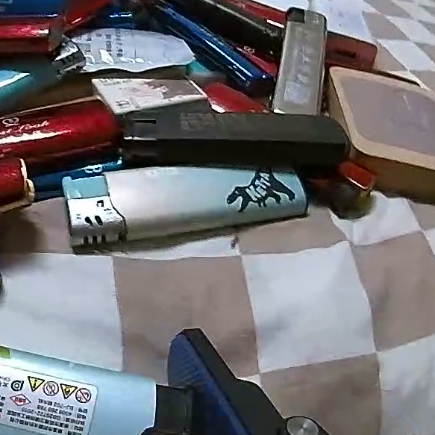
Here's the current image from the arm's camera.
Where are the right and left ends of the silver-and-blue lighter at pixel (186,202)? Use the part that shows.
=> (307,193) and (64,210)
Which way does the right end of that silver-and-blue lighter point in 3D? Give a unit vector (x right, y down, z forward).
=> (0.94, -0.07, 0.33)
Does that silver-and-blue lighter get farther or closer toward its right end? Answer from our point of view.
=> farther
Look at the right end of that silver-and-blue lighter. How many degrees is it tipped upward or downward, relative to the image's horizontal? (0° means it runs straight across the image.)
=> 4 degrees upward
